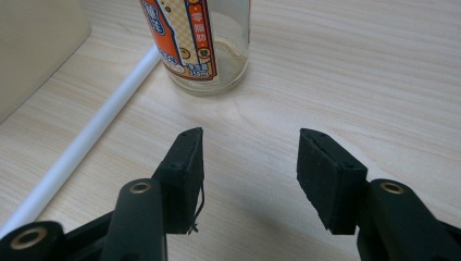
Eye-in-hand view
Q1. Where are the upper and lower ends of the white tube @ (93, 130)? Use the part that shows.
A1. (159, 49) and (4, 238)

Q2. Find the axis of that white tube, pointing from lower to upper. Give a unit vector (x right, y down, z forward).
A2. (0.36, -0.79, 0.50)

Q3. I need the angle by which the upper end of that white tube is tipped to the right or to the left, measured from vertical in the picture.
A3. 39° right

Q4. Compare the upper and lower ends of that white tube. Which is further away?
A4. upper

